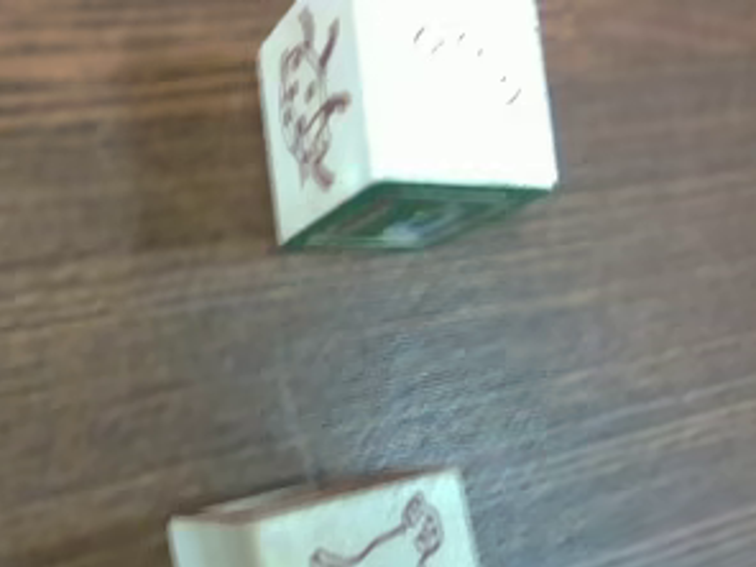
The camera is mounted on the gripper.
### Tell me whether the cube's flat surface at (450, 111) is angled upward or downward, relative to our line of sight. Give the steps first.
Normal (right, down, forward): (0.52, -0.22, -0.83)
Result: up

